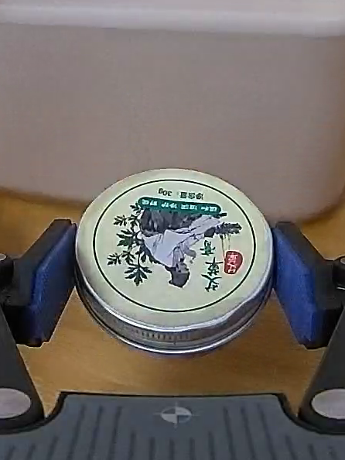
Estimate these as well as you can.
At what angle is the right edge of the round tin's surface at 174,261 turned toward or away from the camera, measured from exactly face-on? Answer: 0 deg
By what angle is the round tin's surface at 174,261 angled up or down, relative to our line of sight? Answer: 33 deg up
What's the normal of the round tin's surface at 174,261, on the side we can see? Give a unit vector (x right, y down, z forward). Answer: [-0.01, -0.59, -0.81]
